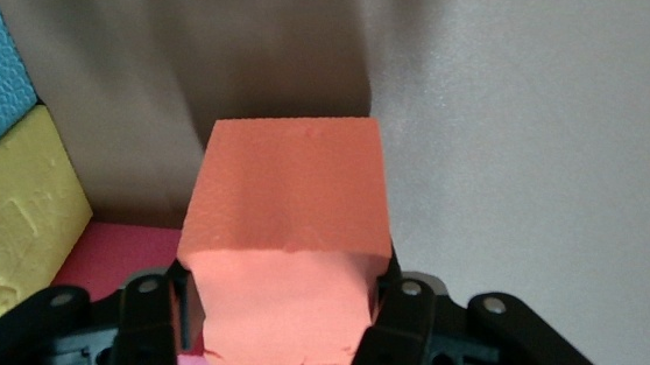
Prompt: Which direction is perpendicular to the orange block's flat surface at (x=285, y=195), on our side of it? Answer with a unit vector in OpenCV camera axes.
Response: (-0.01, -0.66, -0.75)

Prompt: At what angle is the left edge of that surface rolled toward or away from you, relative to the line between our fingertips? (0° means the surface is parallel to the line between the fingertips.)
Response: 0°.

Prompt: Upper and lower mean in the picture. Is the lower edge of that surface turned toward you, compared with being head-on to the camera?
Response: Yep.

